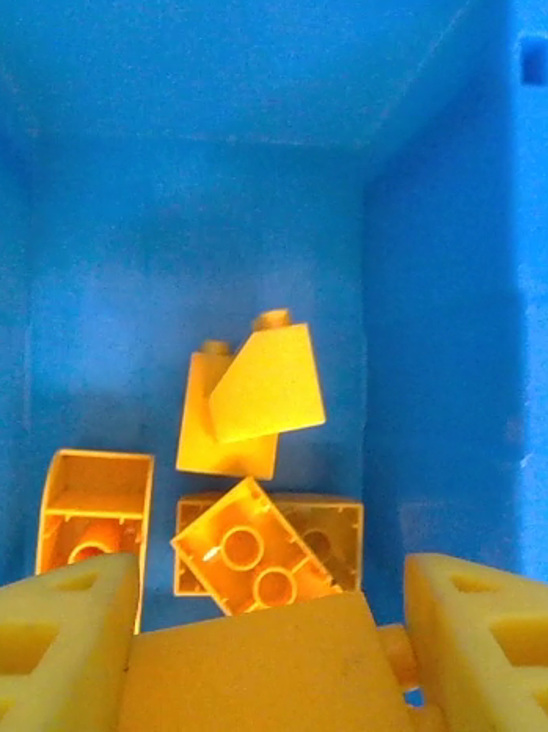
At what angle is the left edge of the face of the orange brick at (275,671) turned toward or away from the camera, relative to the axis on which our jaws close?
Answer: 6 degrees away
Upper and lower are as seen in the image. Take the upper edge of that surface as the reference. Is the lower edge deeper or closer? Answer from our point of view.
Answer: closer
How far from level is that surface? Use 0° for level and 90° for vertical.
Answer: 70 degrees
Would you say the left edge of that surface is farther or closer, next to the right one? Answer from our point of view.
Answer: farther
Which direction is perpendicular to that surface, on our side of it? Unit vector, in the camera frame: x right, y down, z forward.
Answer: (-0.11, -0.94, -0.33)
